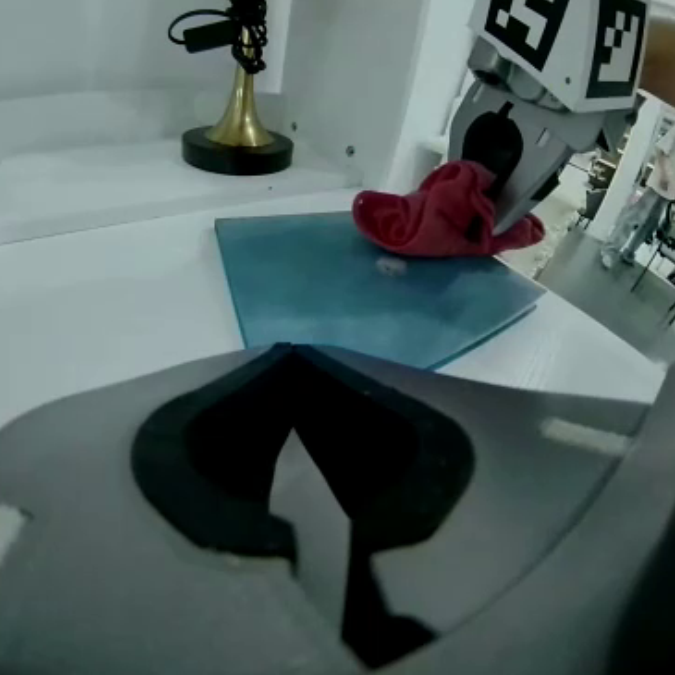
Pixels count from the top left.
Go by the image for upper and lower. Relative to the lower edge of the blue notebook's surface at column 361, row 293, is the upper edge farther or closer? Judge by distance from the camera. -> farther
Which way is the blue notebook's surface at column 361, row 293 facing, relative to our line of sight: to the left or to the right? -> right
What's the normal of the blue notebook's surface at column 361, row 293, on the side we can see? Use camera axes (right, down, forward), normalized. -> [0.23, -0.60, -0.76]
